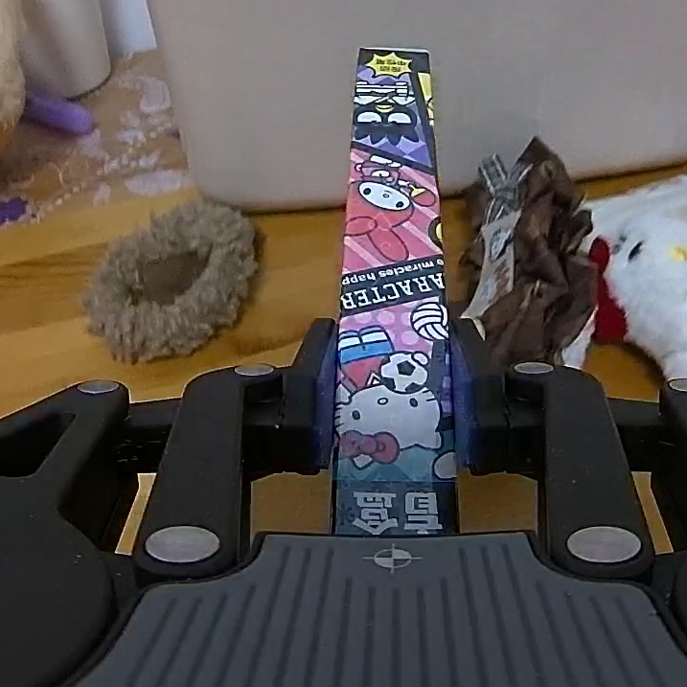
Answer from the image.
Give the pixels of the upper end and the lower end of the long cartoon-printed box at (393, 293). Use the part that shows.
(391, 48) and (396, 535)
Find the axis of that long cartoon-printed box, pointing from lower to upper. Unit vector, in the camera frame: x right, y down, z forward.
[0.04, -0.81, 0.58]
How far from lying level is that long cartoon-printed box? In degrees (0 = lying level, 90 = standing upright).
6°
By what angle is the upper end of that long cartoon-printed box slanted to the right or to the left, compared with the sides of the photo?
Left by 1°
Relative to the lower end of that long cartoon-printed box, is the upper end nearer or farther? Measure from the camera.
Farther
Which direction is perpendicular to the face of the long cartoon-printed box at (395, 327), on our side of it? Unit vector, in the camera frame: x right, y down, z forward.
[-0.03, -0.58, -0.81]
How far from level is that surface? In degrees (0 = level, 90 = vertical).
7°
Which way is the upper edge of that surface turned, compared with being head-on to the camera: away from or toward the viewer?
Away
